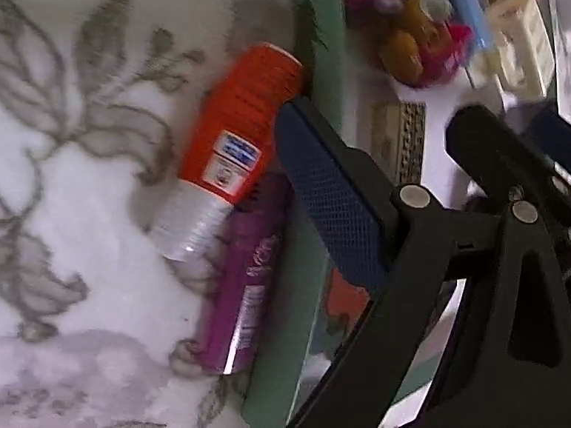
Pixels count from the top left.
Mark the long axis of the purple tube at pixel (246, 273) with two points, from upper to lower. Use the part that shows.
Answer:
(267, 171) and (217, 372)
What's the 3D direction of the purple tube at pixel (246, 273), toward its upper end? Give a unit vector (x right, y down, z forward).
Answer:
x=0.14, y=-0.98, z=-0.14
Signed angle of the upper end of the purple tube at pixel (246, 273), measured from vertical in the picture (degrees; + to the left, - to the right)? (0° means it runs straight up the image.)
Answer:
-14
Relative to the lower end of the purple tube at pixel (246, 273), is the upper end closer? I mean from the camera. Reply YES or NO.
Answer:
YES
